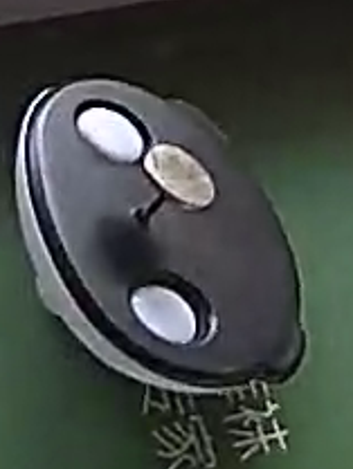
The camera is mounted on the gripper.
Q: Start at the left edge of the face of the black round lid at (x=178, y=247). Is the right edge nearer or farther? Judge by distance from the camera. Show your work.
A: Normal (right, down, forward): x=0.52, y=-0.43, z=-0.74
Result: farther
